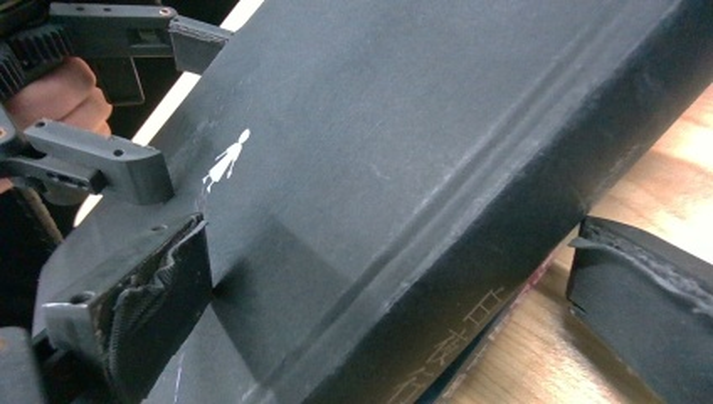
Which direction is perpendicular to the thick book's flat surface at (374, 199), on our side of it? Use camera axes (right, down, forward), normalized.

(-0.52, -0.40, -0.75)

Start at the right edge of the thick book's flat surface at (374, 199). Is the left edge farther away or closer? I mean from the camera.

Farther away

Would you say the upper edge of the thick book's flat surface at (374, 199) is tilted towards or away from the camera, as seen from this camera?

Away

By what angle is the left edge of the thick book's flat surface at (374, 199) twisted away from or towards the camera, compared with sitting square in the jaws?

32° away

